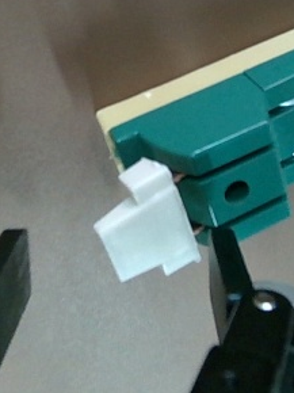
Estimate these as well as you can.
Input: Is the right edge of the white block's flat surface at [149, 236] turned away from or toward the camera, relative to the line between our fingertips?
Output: away
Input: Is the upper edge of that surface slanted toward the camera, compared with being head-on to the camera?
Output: yes
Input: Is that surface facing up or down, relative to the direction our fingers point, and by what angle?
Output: down by 11°
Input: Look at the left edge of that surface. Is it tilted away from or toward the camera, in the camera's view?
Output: toward
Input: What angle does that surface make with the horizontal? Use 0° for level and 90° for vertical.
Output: 4°
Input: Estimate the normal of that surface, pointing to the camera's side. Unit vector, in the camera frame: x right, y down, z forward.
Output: x=0.28, y=0.49, z=-0.83
